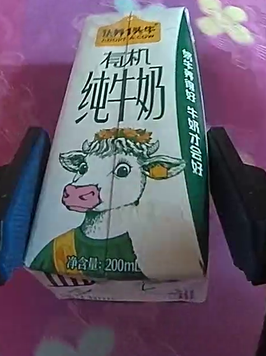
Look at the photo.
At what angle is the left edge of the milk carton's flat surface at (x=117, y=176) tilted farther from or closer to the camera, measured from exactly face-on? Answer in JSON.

{"direction": "farther", "degrees": 13}

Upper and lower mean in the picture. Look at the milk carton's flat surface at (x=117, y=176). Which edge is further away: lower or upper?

Upper.

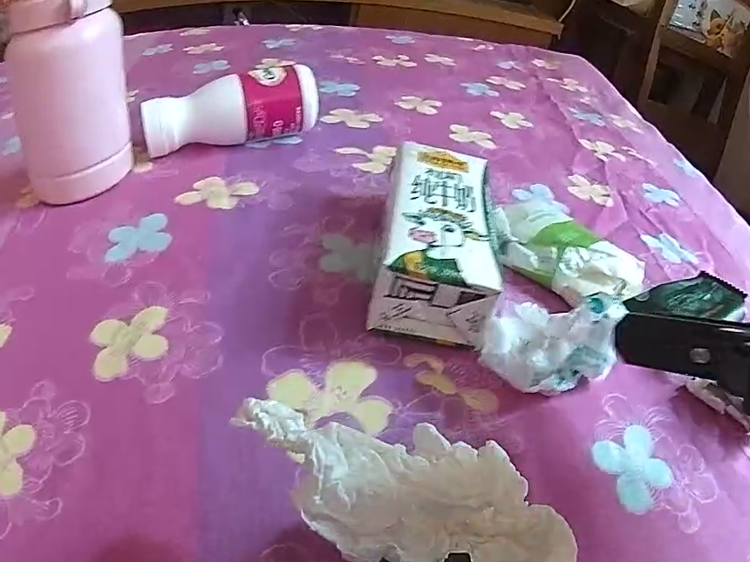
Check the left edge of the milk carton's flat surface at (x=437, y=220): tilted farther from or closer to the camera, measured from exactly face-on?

Closer.

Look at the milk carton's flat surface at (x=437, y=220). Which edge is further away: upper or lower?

Upper.

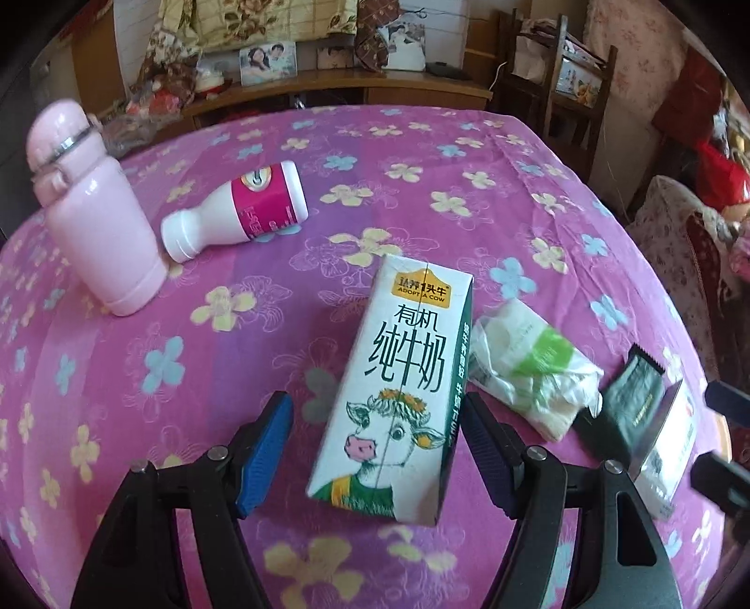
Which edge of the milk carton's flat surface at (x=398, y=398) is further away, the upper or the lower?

Upper.

